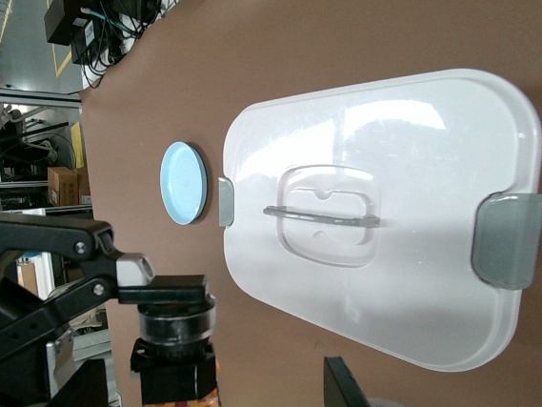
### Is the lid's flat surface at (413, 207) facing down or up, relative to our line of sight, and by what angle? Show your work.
Normal (right, down, forward): (-0.72, 0.09, -0.69)
Result: down by 6 degrees

